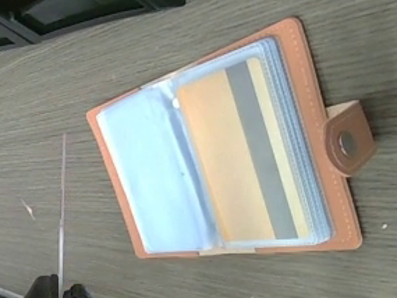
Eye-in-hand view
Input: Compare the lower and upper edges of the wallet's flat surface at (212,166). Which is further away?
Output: Lower.
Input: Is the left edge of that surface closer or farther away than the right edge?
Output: Farther away.
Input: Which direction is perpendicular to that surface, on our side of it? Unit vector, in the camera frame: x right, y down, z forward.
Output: (-0.66, 0.26, -0.71)
